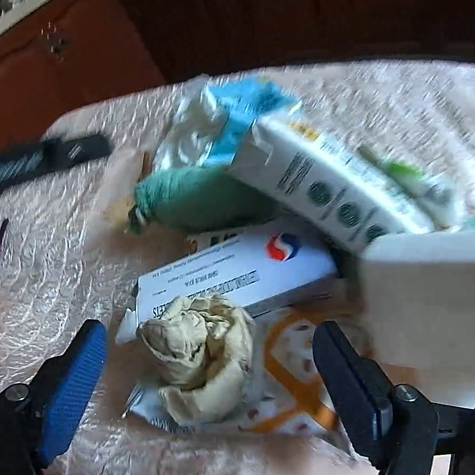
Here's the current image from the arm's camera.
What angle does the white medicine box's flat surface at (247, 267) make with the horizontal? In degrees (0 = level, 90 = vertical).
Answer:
3 degrees
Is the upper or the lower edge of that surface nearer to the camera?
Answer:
lower
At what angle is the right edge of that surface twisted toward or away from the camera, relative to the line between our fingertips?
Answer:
23 degrees toward
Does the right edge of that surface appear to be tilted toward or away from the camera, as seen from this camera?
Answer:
toward
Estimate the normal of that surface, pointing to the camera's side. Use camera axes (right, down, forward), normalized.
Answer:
[-0.31, -0.54, -0.78]
